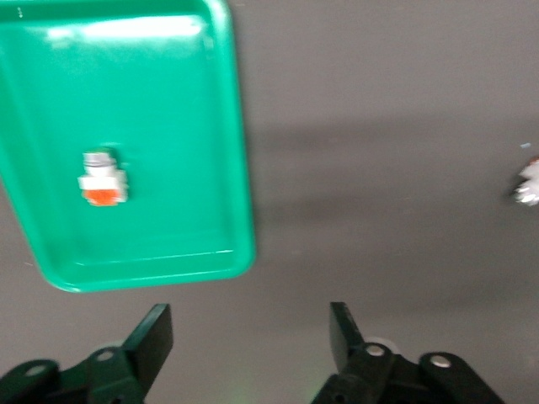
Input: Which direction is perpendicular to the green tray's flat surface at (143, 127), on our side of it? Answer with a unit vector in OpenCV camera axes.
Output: (0.06, 0.39, -0.92)
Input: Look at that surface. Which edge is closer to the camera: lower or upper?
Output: upper
